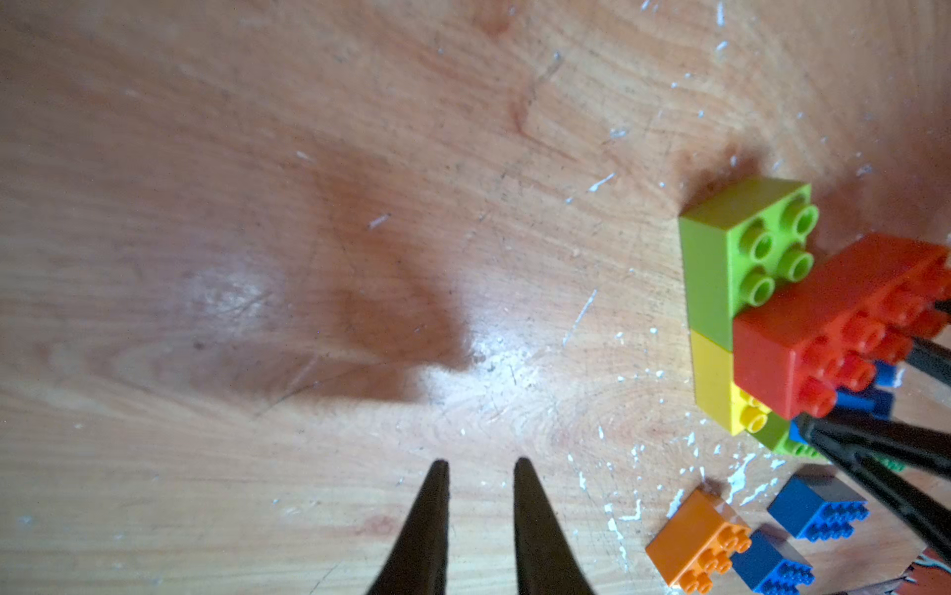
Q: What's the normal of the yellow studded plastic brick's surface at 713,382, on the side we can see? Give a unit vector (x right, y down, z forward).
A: x=-0.85, y=0.51, z=-0.16
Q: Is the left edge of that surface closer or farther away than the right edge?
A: farther away
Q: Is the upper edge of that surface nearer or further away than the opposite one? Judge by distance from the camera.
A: nearer
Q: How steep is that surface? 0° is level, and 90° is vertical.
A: 84 deg
